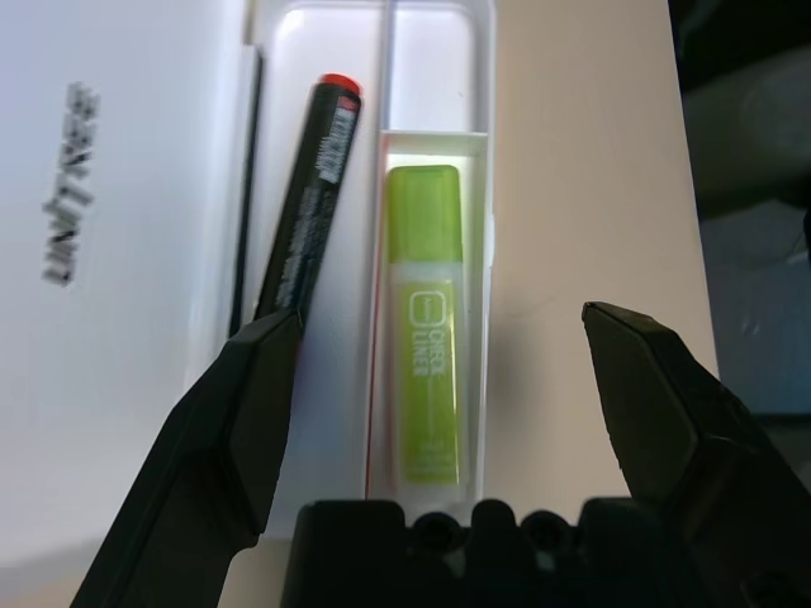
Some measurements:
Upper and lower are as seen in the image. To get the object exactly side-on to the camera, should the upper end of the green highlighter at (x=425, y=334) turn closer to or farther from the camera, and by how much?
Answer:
Turn it closer to the camera by 6 degrees.
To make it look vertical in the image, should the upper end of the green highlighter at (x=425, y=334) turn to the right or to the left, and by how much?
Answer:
Turn it right by 1 degree.
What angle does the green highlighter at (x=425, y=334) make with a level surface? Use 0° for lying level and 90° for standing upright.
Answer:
1 degree.
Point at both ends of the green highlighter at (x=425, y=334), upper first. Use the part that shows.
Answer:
(x=421, y=166) and (x=429, y=507)
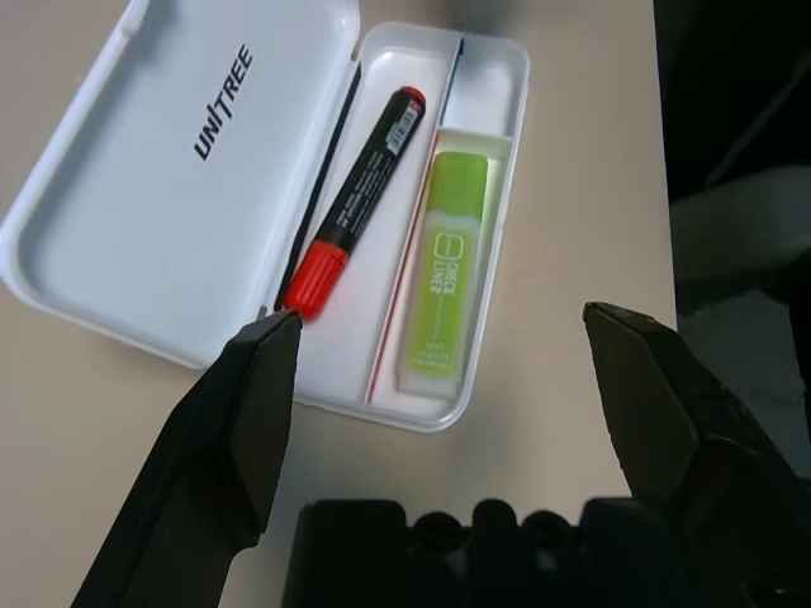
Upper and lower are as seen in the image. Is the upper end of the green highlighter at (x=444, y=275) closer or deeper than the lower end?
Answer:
Deeper.
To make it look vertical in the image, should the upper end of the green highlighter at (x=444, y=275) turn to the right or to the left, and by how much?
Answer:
Turn it left by 7 degrees.
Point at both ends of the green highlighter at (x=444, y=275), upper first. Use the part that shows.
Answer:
(x=458, y=152) and (x=430, y=395)
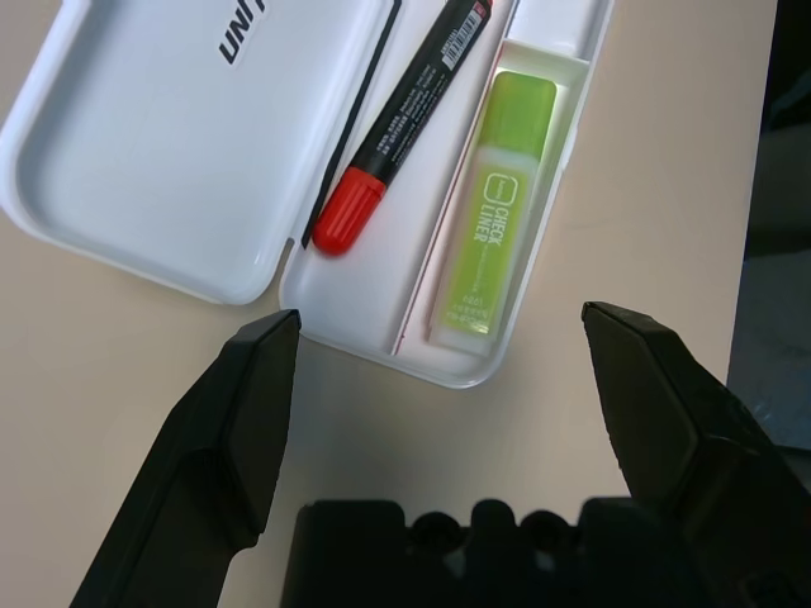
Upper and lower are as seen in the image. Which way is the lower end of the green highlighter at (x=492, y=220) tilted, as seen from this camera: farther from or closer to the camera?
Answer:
Closer.
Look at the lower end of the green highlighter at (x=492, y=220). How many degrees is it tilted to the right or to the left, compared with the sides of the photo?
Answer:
Left by 14 degrees.
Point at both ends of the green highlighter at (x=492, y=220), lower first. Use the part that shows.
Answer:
(x=459, y=350) and (x=529, y=75)
